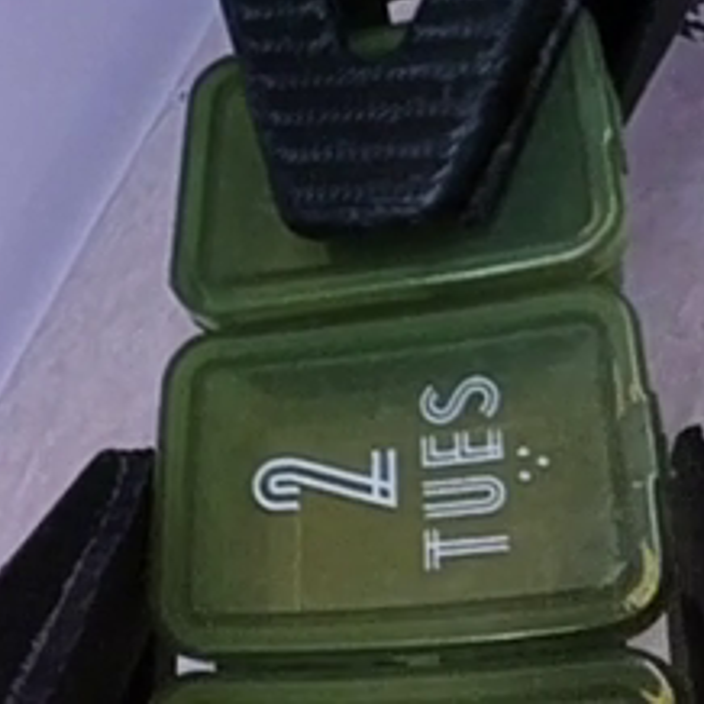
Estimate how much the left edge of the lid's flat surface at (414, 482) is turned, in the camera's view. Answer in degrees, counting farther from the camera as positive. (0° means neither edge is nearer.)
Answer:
13
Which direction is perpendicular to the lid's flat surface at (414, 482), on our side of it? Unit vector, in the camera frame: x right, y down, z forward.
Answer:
(-0.28, -0.24, -0.93)
